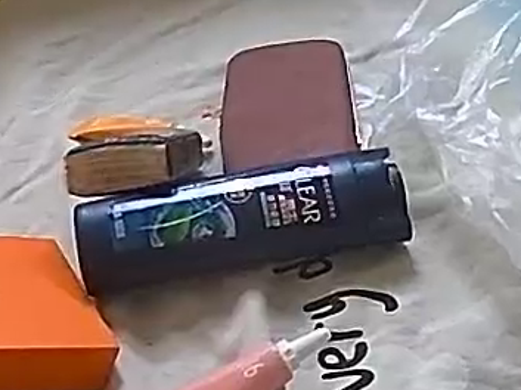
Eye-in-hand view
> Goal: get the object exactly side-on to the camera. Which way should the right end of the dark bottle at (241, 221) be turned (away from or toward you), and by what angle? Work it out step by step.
Ends: right (405, 190); left (77, 255)
Axis, left to right (right, down, forward): (0.98, -0.19, 0.09)
Result: Turn it toward me by 4°.
